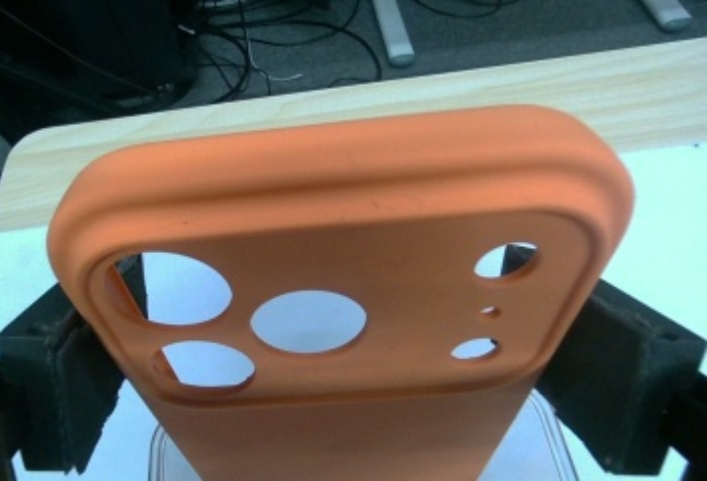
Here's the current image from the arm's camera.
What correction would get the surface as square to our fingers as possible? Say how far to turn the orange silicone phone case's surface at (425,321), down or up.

turn it 24° up

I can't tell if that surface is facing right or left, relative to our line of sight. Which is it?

right

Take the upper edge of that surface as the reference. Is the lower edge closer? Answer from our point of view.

no

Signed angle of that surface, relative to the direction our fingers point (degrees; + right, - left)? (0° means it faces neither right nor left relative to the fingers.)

0

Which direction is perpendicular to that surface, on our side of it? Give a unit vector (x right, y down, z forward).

(0.12, 0.67, -0.73)

